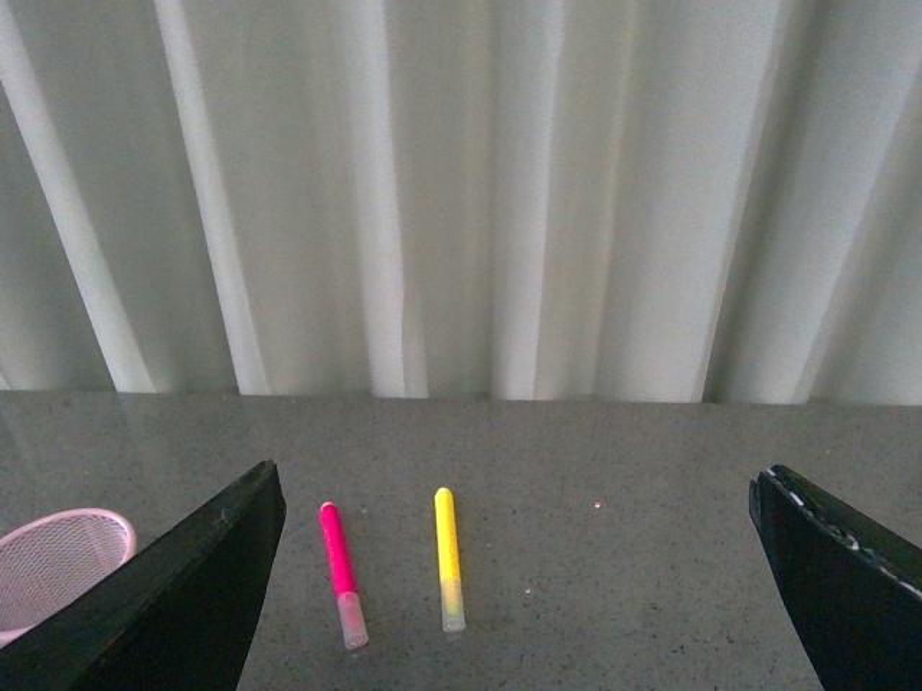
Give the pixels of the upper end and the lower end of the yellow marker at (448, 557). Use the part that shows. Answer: (443, 488) and (454, 631)
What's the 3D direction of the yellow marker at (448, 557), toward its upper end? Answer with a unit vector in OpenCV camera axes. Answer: (-0.09, -0.61, 0.78)
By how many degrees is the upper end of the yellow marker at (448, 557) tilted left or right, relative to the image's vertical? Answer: Left by 5°
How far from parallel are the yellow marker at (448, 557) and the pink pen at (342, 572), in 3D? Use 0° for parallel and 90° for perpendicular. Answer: 15°
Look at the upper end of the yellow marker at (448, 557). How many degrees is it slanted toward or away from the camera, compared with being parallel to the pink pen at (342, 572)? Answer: Toward by 3°
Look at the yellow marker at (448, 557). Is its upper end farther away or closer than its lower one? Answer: Farther away
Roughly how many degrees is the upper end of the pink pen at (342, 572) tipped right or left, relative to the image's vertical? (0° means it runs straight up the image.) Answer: Left by 12°
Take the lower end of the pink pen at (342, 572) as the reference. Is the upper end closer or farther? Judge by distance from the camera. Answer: Farther
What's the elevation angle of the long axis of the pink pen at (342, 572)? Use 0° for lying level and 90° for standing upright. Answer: 4°
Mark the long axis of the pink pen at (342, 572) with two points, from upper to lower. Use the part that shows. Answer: (327, 502) and (358, 647)
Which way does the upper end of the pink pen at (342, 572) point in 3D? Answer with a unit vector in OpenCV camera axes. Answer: (-0.33, -0.51, 0.79)
